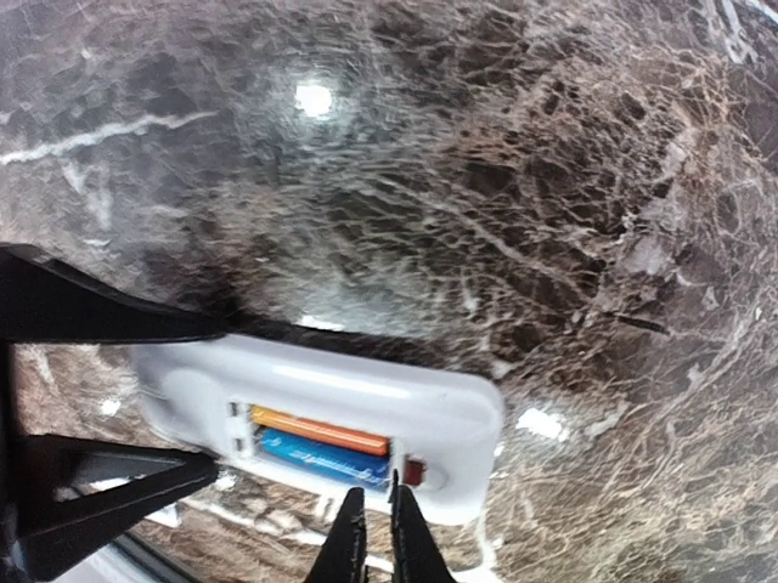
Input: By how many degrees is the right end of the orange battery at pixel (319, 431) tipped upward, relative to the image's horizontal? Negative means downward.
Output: -14
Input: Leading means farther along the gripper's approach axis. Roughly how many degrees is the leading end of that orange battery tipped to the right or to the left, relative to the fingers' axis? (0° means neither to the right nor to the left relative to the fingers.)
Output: 73° left.
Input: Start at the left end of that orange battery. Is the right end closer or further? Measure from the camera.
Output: Closer.
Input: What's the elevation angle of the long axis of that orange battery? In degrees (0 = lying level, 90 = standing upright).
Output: 1°.
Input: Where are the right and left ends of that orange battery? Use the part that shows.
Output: (389, 446) and (250, 413)
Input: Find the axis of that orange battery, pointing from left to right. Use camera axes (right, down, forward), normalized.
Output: x=0.96, y=0.11, z=-0.26
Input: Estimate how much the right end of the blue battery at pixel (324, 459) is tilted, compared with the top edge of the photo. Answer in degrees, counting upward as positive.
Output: -17
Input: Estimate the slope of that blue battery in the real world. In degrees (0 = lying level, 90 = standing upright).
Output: 2°.
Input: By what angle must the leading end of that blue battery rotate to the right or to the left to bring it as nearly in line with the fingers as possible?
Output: Turn it 71° right.
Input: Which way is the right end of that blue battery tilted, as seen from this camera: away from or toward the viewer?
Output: Toward.
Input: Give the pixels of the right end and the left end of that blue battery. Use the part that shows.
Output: (388, 477) and (260, 437)
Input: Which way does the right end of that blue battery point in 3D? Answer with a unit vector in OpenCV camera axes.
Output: x=0.95, y=0.16, z=-0.26
